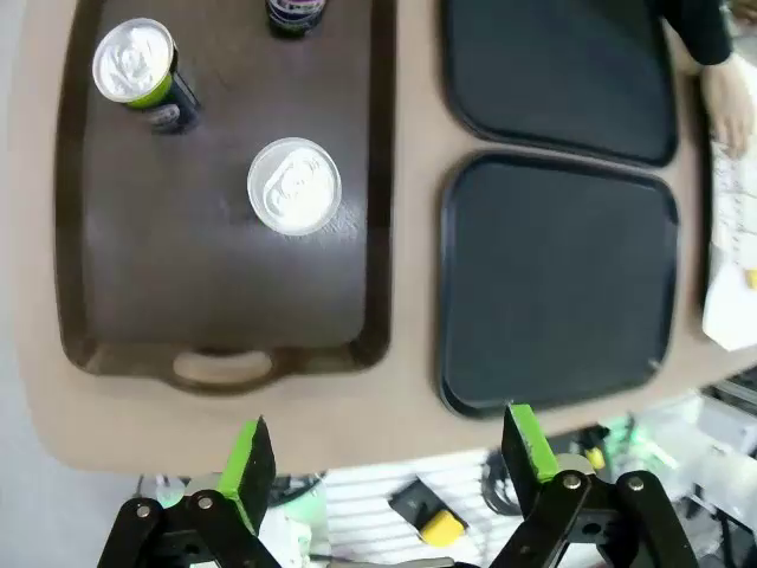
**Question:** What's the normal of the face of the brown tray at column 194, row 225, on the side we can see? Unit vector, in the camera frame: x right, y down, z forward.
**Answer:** x=0.24, y=0.16, z=-0.96

